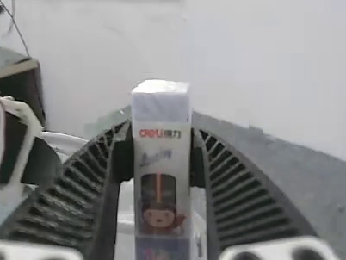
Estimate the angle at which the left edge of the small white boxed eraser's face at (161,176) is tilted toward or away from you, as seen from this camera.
Away by 8°.
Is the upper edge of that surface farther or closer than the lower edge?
Closer.
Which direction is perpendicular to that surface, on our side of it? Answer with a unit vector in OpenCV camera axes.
(-0.11, 0.34, -0.94)
